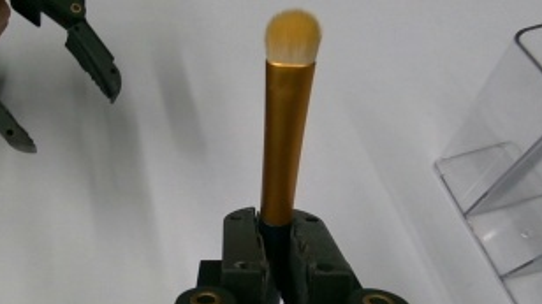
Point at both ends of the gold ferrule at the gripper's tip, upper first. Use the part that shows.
(291, 62) and (276, 226)

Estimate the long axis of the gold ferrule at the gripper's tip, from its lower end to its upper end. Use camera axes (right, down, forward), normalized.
x=0.05, y=-0.85, z=-0.52

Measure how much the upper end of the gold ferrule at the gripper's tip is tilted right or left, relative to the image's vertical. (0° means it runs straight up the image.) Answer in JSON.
{"direction": "right", "degrees": 5}

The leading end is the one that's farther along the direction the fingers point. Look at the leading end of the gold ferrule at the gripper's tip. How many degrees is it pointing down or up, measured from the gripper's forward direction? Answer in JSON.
{"direction": "down", "degrees": 68}

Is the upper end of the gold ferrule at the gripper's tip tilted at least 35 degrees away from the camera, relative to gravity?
no

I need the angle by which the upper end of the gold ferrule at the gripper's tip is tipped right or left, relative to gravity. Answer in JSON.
{"direction": "right", "degrees": 5}

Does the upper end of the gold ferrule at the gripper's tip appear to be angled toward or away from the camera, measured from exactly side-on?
toward

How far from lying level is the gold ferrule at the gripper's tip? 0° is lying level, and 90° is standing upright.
65 degrees

